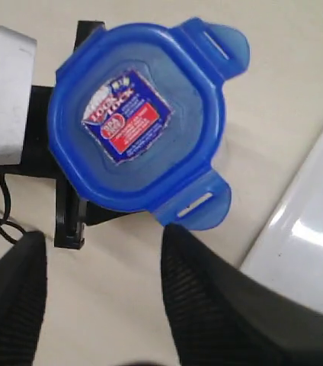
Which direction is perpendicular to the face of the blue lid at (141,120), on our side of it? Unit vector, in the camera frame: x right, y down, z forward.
(-0.22, -0.05, -0.98)
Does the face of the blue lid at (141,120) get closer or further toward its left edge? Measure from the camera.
Further.
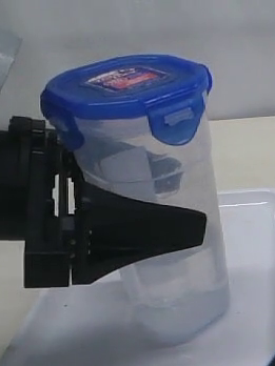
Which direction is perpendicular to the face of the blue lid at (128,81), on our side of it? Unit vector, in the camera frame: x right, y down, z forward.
(-0.20, -0.87, -0.46)
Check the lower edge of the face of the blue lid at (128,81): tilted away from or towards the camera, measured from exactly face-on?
Towards.
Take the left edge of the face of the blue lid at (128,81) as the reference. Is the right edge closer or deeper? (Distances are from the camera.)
Closer.
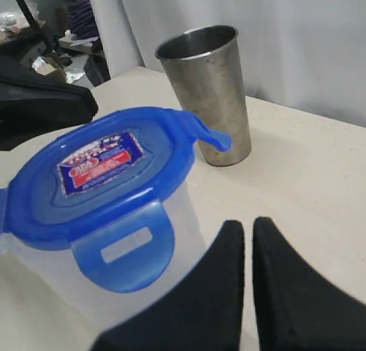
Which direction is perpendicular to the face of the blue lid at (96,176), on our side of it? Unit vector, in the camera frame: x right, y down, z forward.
(-0.32, -0.71, -0.62)
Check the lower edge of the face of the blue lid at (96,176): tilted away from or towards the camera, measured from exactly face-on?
Towards.
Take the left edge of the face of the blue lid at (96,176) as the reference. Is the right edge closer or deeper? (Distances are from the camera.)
Closer.
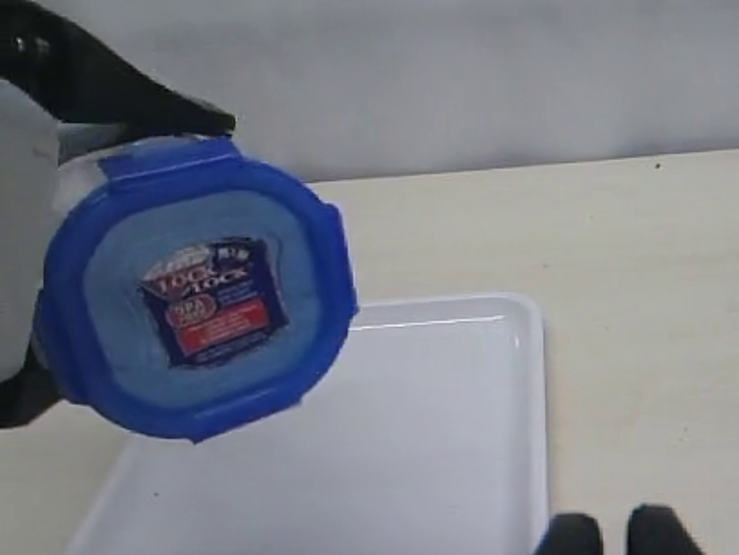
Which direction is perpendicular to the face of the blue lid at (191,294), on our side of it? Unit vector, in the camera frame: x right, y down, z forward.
(0.40, 0.36, -0.84)
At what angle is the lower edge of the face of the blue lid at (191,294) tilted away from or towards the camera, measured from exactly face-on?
23 degrees away.
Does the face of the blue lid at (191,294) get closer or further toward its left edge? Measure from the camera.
Closer.
